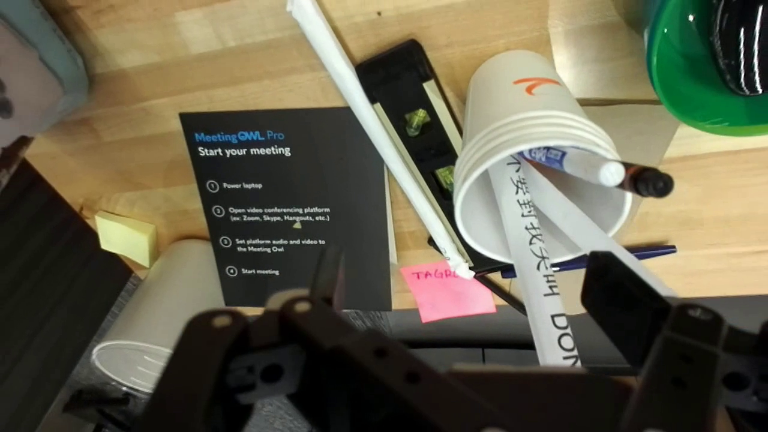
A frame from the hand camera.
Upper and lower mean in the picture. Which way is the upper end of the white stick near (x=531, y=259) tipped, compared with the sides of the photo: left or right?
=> Left.
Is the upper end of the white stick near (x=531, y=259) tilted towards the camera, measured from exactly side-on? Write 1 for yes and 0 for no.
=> 0
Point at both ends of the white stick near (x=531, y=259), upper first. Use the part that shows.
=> (x=504, y=159) and (x=560, y=368)
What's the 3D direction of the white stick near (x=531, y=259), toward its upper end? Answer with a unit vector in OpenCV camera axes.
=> x=-0.13, y=-0.92, z=0.37
